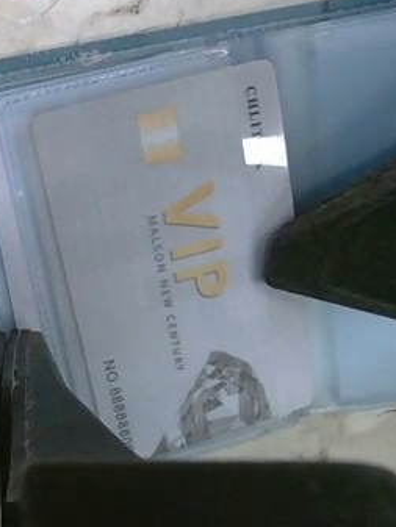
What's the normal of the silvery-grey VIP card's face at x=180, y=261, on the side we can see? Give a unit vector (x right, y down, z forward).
[0.40, 0.21, -0.89]
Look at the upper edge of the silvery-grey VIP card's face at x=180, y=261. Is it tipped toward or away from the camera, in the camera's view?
Toward
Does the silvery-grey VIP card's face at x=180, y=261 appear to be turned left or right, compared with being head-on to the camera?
Right
